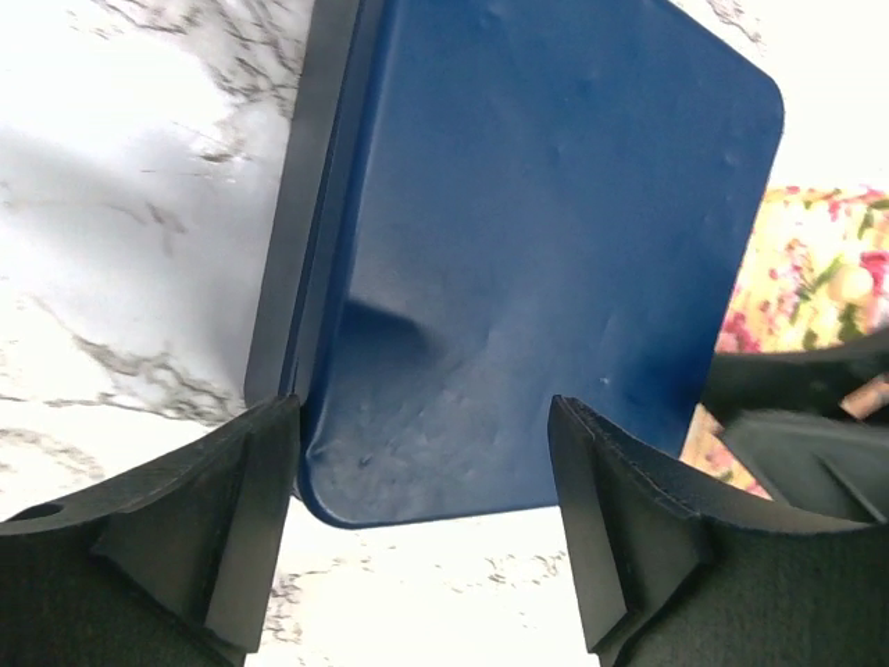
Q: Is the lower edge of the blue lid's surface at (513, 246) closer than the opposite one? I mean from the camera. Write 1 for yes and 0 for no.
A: 0
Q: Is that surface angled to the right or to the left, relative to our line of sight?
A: Right.
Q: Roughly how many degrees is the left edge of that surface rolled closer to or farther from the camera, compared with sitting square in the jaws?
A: Closer by 30°.
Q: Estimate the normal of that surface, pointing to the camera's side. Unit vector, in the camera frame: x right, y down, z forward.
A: (0.50, 0.26, -0.83)
